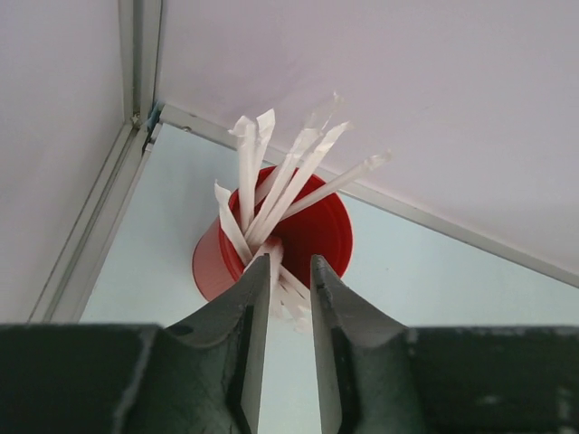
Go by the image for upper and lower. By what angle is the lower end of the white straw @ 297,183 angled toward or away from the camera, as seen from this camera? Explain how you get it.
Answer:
Ends: lower 253,246; upper 344,118
Axis, upper to lower (right, down, forward): x=-0.50, y=0.67, z=0.55
Result: 30° away
